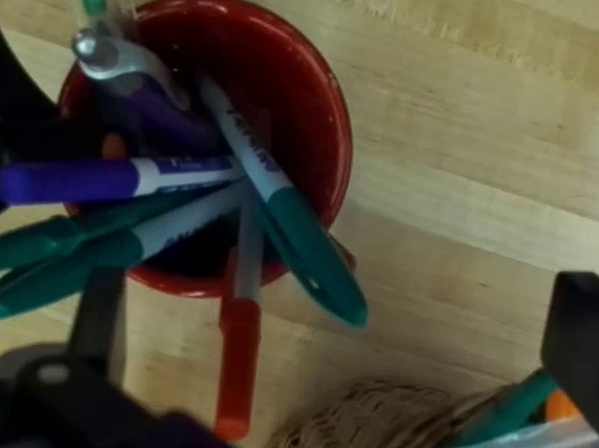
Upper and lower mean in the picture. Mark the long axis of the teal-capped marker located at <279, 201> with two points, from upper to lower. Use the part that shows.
<203, 75> and <355, 330>

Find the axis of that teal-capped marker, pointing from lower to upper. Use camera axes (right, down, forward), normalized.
x=-0.37, y=-0.62, z=0.69

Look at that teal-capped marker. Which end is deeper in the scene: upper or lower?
the upper end

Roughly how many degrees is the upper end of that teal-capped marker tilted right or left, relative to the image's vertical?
31 degrees left

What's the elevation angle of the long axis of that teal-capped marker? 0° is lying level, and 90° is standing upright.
51 degrees

